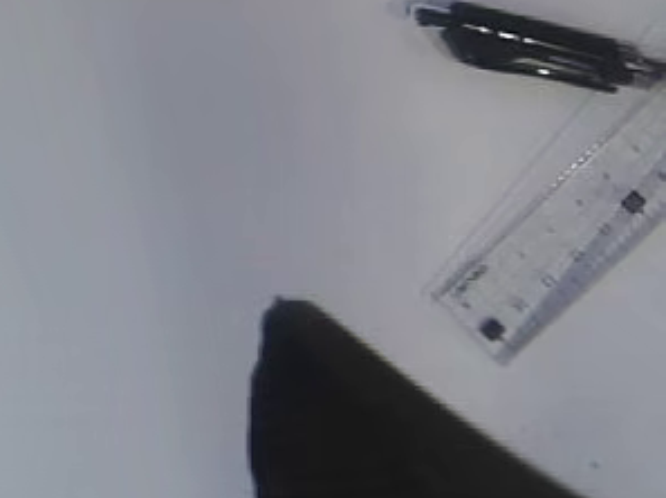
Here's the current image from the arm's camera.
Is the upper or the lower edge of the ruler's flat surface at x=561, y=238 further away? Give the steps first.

Normal (right, down, forward): [0.31, 0.20, -0.93]
Result: Lower.

